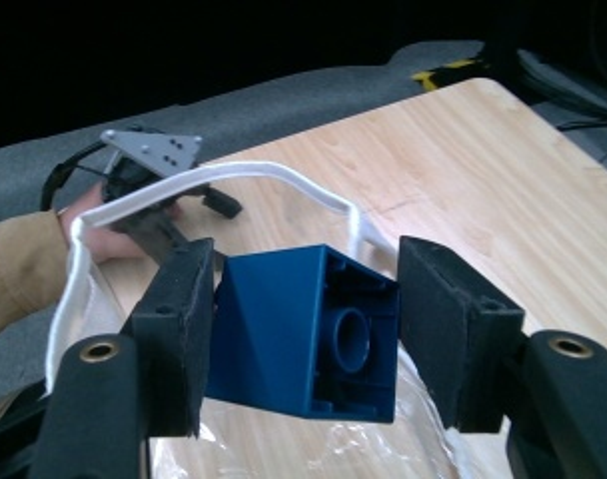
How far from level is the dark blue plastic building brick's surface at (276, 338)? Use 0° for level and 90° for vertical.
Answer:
35°.
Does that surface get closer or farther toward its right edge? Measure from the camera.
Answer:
Closer.
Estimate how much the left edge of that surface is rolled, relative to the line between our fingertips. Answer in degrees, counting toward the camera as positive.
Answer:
-37
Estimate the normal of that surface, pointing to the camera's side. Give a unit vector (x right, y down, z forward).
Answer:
x=-0.54, y=-0.28, z=-0.79
